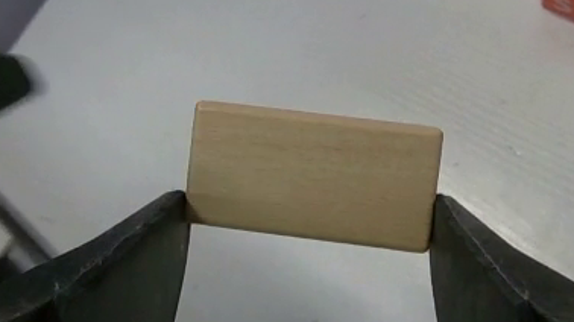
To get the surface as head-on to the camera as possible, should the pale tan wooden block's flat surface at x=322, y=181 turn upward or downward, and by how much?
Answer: turn it 10 degrees upward
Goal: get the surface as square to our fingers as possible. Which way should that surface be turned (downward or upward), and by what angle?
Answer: turn it 45 degrees downward
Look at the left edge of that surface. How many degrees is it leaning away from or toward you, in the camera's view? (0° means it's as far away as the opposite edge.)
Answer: 5 degrees away from me
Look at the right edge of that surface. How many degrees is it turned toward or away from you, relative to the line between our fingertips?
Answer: 4 degrees toward me
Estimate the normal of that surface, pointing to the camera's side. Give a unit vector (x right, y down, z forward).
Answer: [-0.14, 0.13, -0.98]
